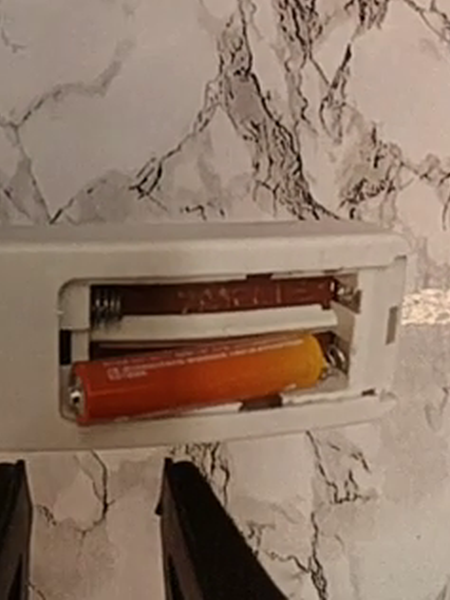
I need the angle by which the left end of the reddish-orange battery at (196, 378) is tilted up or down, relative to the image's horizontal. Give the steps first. Ends: left (68, 396); right (324, 354)
Result: down by 9 deg
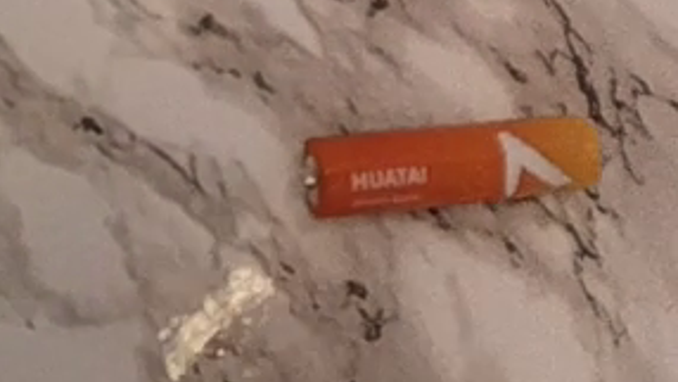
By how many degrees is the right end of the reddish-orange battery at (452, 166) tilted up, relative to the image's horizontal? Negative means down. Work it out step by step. Ends: right (600, 151); left (305, 182)
Result: 6
